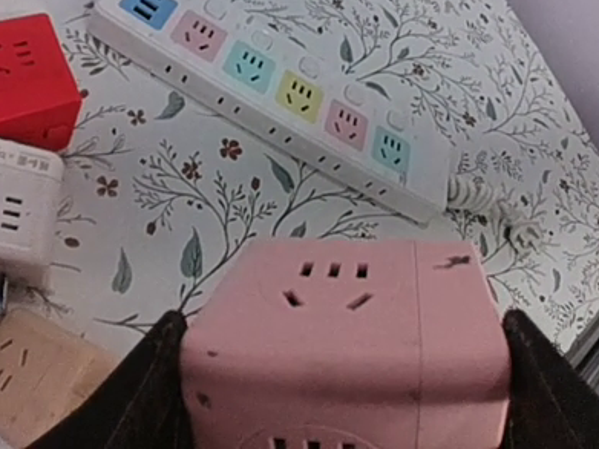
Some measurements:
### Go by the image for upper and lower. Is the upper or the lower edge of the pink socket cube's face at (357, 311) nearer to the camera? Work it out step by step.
Normal (right, down, forward): x=-0.02, y=-0.82, z=-0.57
Result: the lower edge

